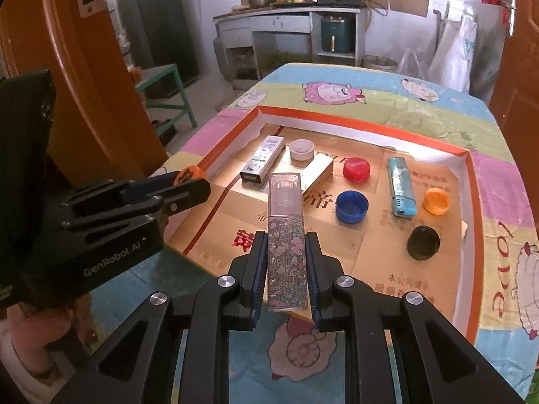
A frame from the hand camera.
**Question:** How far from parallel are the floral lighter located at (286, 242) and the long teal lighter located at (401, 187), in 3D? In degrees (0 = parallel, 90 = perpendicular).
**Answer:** 19°.

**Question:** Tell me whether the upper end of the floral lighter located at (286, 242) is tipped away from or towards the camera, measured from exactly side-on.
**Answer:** Away.

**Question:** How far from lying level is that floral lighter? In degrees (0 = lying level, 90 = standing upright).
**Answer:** 7°.

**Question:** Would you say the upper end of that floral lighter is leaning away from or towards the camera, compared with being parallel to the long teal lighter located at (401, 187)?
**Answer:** Towards.

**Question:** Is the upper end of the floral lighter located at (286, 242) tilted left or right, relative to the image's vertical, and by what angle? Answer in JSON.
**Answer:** {"direction": "left", "degrees": 1}

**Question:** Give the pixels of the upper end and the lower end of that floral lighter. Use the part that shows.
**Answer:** (284, 172) and (288, 311)

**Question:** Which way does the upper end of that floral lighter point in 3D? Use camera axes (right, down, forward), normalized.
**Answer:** (0.02, -0.87, 0.49)

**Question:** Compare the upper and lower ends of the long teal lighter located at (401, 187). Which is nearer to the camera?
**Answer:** Lower.

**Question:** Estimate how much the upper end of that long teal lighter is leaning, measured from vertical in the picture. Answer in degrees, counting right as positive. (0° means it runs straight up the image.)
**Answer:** -9

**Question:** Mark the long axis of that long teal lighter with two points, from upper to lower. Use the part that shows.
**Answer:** (395, 156) and (405, 218)

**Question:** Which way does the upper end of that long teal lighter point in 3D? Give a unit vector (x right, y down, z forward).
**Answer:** (0.29, -0.74, 0.60)

